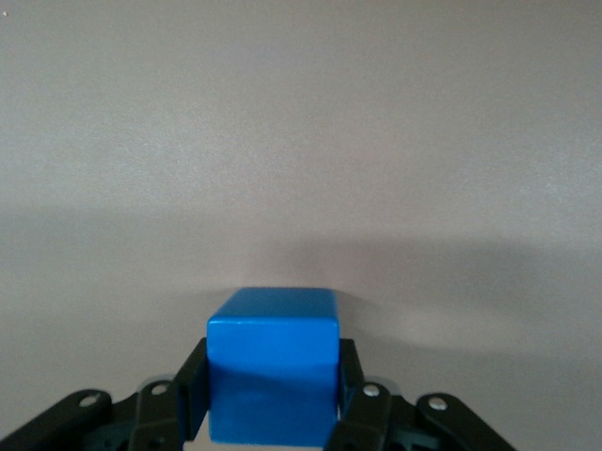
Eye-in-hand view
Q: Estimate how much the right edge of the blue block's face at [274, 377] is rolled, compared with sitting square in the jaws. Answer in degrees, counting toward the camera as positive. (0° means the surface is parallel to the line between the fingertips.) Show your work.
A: Normal (right, down, forward): x=-0.04, y=0.03, z=-1.00
Line between the fingertips: x=1.00, y=-0.01, z=0.00
Result: 3
